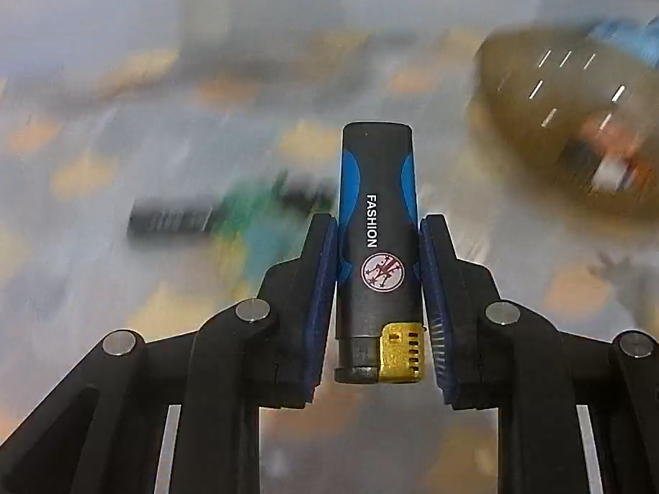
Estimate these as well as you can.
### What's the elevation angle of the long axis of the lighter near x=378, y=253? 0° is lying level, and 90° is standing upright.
15°

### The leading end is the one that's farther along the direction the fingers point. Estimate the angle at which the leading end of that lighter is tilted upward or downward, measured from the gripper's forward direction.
upward by 35°

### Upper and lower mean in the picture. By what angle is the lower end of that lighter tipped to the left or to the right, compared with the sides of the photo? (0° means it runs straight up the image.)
0°

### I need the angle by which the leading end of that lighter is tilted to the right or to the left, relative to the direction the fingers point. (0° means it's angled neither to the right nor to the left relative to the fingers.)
to the right by 1°

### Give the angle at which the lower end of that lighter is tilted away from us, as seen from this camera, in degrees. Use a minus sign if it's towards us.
-23

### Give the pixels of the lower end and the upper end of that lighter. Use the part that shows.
x=376, y=384 and x=379, y=121

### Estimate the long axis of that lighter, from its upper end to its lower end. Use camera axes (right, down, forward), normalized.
x=-0.06, y=0.93, z=-0.37

